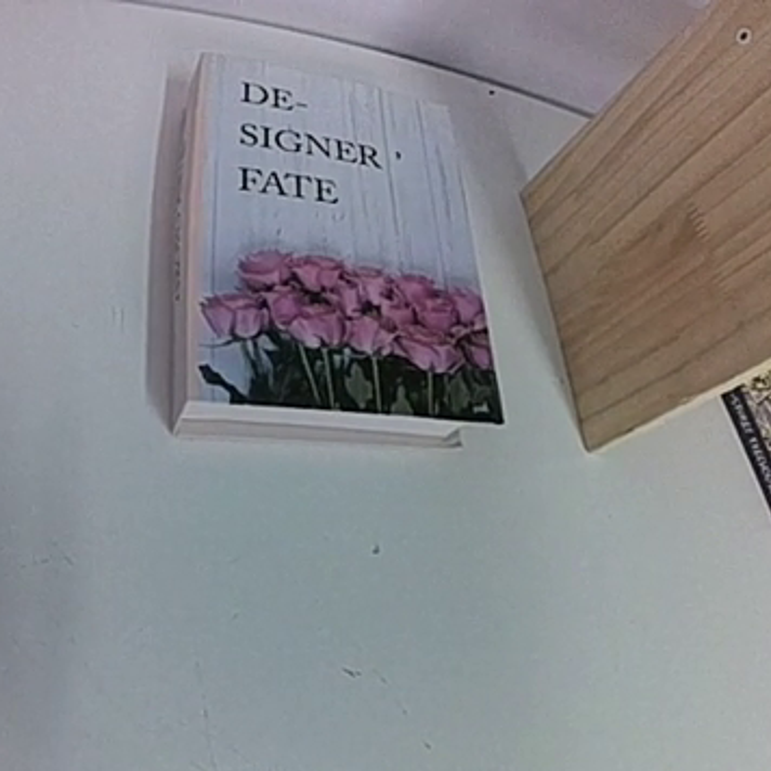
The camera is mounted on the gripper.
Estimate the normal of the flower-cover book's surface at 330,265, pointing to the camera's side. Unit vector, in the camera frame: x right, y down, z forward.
x=0.41, y=-0.41, z=-0.82
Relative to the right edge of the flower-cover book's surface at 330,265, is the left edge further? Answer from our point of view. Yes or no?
no
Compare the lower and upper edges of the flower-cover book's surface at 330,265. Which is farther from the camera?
upper
